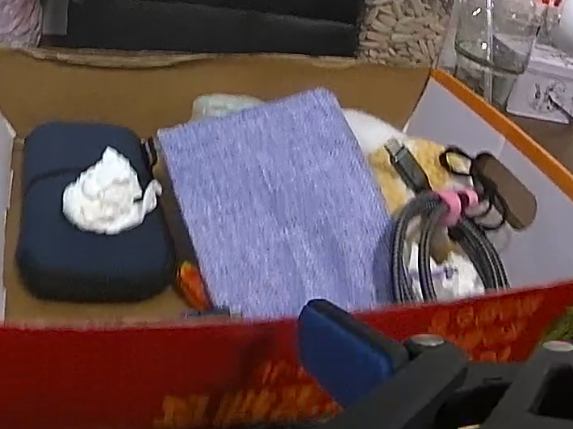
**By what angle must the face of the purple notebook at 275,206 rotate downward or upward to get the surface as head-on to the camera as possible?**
turn it downward by 25°

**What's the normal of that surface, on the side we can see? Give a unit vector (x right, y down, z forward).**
(-0.04, -0.40, -0.91)

